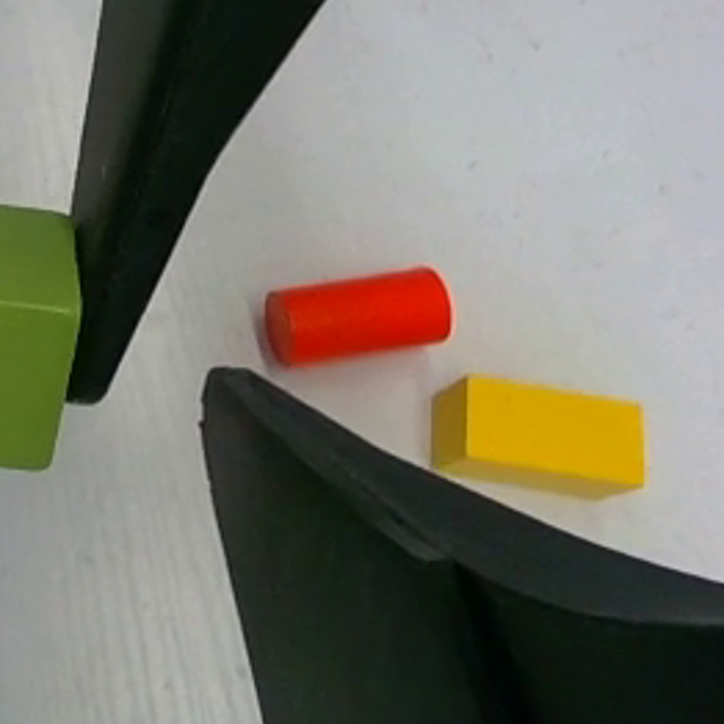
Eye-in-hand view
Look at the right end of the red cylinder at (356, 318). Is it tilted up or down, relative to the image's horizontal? up
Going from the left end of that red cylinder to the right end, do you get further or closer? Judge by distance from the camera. further
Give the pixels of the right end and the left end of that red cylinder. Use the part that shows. (450, 298) and (266, 336)
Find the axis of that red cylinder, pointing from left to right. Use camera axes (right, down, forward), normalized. x=0.90, y=-0.21, z=0.37
